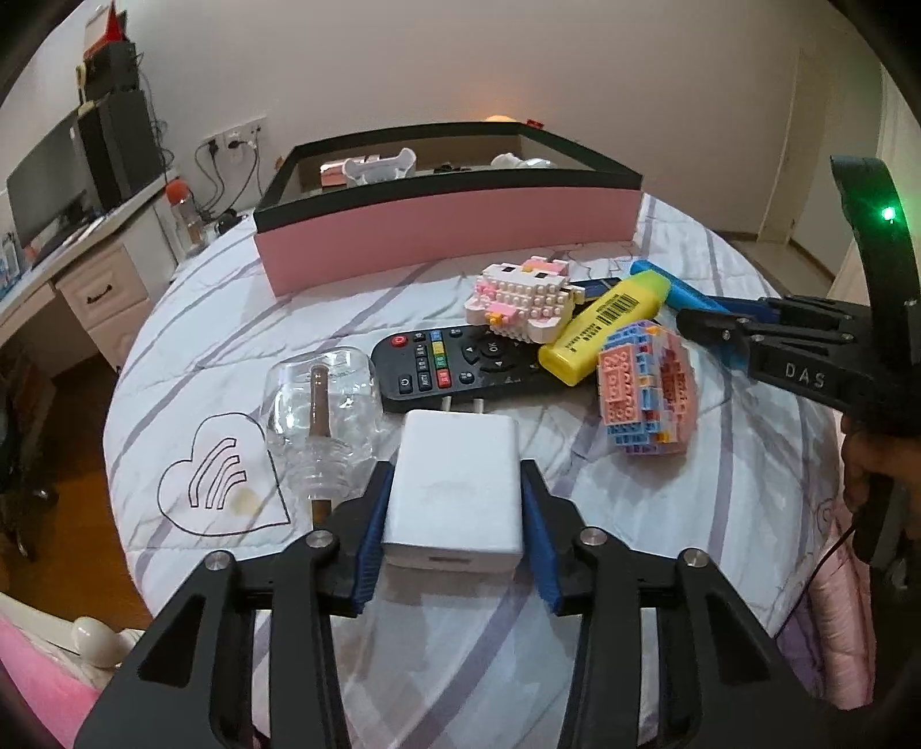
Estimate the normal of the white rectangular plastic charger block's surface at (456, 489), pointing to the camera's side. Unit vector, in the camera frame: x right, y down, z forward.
[0.05, -0.72, -0.69]
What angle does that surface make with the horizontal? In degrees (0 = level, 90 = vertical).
5°
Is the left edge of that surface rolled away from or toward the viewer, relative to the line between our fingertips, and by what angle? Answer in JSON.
{"direction": "toward", "degrees": 1}
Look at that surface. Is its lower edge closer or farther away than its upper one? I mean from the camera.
closer
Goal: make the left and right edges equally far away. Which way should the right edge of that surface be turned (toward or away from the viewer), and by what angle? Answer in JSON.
{"turn": "toward", "degrees": 3}
